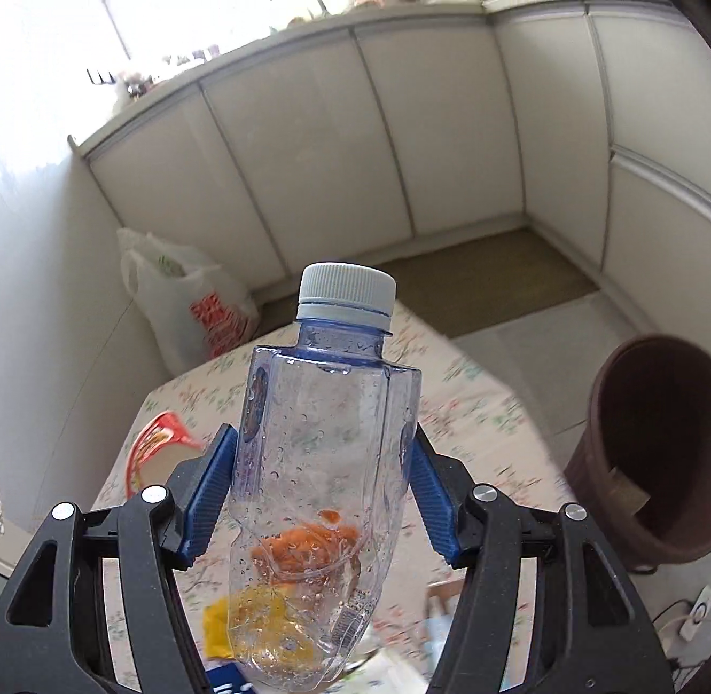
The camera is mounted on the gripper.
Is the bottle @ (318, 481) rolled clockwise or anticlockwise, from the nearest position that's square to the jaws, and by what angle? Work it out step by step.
Ends: upper (348, 263); lower (284, 690)
Axis, lower to upper (right, down, forward): [0.12, -0.98, 0.15]
Fingers: [-0.10, -0.25, 0.96]
Result: 8° clockwise
